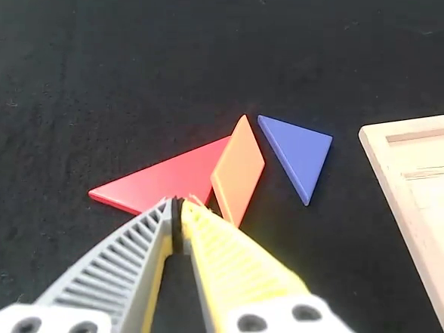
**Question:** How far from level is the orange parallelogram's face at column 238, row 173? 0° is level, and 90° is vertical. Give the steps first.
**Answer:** Normal (right, down, forward): x=0.56, y=-0.37, z=-0.74
Up: x=-0.03, y=-0.50, z=-0.86
Result: 36 degrees

